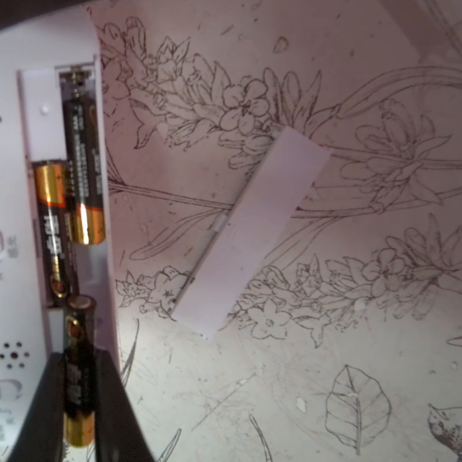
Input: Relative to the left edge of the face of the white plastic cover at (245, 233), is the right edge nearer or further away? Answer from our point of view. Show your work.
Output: Normal (right, down, forward): (0.45, 0.26, -0.85)
Result: Further away
